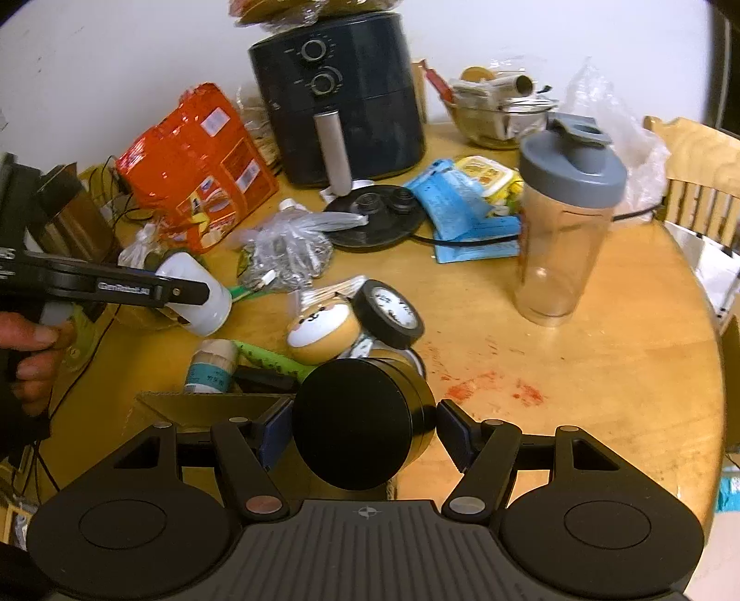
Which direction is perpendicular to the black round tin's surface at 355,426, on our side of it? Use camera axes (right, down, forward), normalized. [-0.30, -0.19, -0.93]
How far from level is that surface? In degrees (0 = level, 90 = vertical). 31°
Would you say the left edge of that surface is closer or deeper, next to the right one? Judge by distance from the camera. deeper
